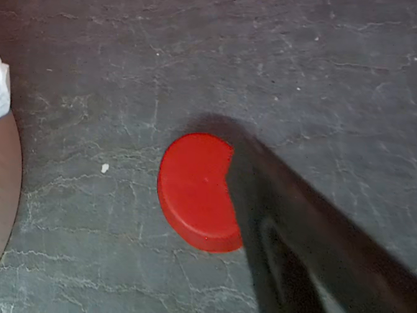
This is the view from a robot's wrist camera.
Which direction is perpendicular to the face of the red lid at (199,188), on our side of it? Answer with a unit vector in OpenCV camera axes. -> (0.03, -0.21, -0.98)
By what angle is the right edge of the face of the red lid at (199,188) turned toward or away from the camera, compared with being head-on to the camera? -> 1° away from the camera
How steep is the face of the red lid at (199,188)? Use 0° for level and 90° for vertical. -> 2°
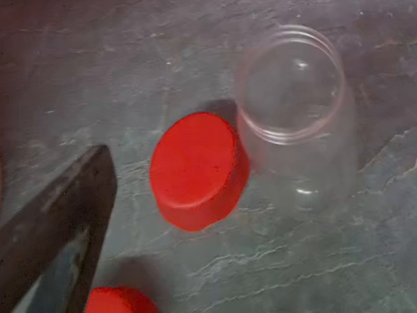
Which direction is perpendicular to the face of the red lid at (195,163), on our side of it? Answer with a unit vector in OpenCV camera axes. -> (-0.25, -0.36, -0.90)
